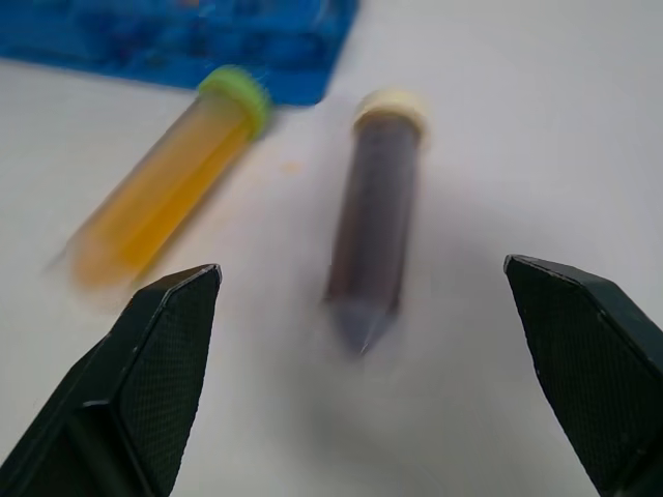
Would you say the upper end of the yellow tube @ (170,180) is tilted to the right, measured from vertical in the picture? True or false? True.
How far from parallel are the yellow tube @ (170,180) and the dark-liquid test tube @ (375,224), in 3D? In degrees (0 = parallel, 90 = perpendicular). 17°.
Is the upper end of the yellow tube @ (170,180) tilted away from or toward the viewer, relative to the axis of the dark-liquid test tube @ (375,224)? Toward.
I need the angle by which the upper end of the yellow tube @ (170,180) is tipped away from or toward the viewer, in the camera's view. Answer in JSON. {"direction": "away", "degrees": 20}
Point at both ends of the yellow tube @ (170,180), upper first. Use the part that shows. (253,80) and (83,286)
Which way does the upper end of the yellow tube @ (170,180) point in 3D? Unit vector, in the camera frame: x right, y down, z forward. (0.45, -0.80, 0.39)
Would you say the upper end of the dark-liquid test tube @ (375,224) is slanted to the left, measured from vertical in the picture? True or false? False.
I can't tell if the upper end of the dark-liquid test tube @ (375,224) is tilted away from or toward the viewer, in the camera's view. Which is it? Away.
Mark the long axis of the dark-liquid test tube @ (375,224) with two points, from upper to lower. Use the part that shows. (396,90) and (355,352)
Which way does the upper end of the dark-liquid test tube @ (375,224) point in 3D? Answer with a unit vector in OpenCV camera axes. (0.18, -0.86, 0.48)
